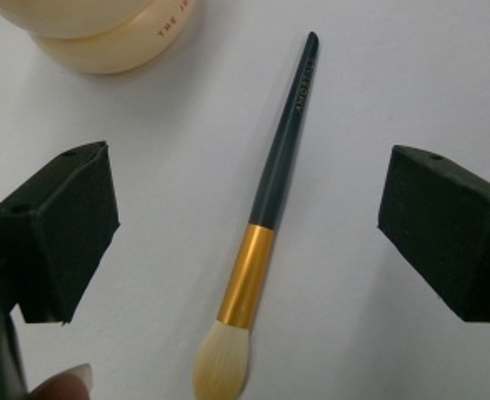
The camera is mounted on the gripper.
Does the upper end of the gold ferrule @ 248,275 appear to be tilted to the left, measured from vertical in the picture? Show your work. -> Ends: upper 262,227; lower 234,326
Result: No
